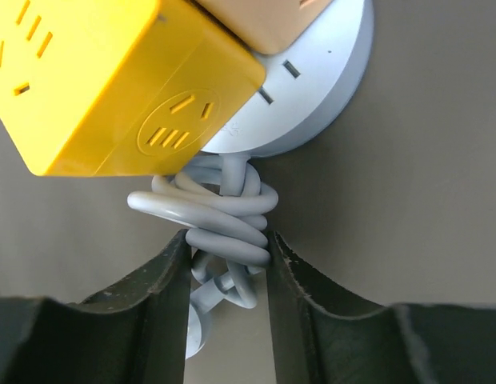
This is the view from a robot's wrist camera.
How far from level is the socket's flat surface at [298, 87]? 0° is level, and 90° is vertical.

1°

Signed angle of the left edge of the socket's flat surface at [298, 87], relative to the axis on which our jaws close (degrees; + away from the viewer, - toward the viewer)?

27

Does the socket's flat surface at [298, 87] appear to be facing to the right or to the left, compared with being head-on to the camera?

left

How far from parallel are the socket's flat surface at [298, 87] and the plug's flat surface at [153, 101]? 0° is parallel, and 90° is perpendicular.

86°

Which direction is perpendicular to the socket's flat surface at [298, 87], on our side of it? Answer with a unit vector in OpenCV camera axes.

[-0.41, 0.08, -0.91]

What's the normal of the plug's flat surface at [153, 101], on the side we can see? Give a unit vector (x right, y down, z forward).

[0.57, 0.77, -0.28]

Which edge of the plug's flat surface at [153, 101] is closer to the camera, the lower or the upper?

upper

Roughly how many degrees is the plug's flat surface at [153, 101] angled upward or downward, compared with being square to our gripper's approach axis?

down by 19°

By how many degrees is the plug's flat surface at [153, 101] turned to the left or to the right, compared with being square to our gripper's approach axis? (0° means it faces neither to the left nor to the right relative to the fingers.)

right by 36°

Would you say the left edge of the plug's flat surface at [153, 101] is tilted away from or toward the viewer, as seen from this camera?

toward

